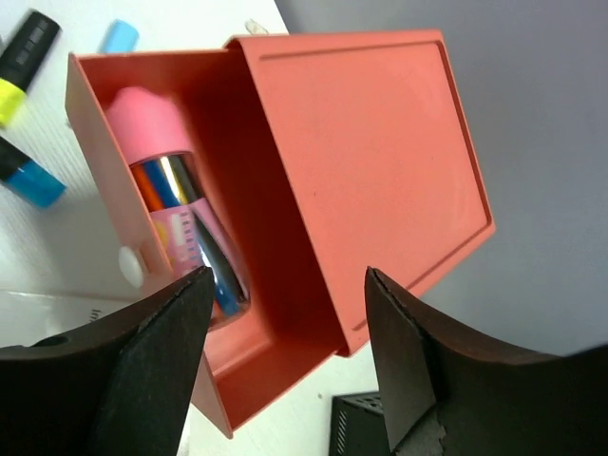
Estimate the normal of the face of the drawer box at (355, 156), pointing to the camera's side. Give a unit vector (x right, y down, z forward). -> x=0.61, y=-0.10, z=-0.79
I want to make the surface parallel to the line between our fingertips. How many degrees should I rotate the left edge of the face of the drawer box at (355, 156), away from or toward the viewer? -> Turn it 37 deg away from the viewer.
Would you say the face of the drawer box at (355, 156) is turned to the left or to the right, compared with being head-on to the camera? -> Right.
